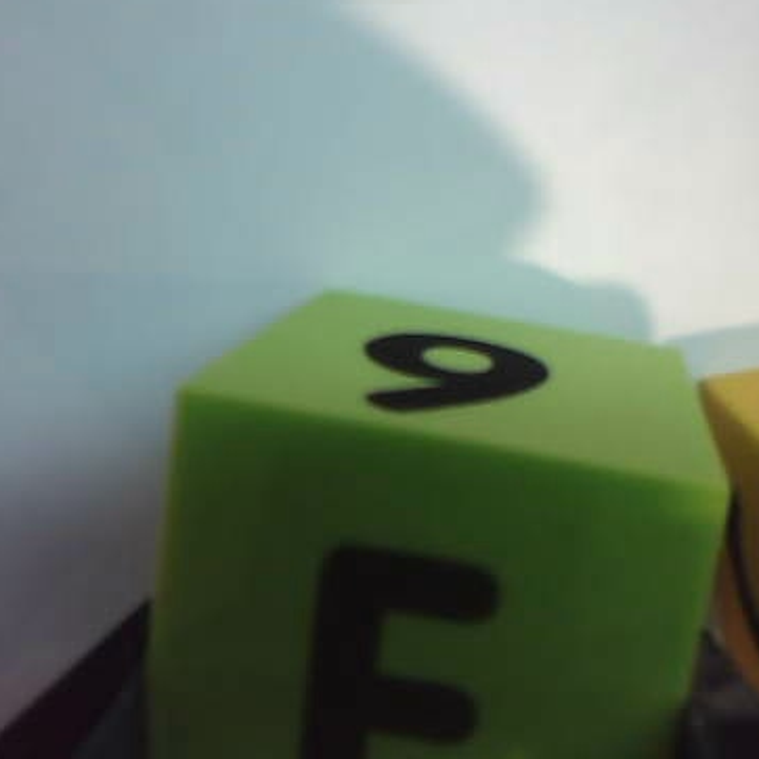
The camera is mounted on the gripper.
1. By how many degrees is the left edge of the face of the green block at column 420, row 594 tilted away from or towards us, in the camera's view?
away from us by 11°
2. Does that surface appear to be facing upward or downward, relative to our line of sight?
downward
